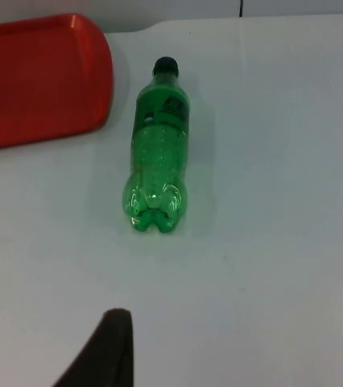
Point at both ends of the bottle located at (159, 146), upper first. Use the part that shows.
(166, 57) and (151, 231)
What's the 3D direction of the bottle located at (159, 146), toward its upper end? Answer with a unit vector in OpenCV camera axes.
x=0.05, y=-0.81, z=0.59
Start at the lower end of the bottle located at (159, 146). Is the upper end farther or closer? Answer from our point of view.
Farther
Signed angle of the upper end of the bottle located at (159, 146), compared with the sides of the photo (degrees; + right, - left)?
5
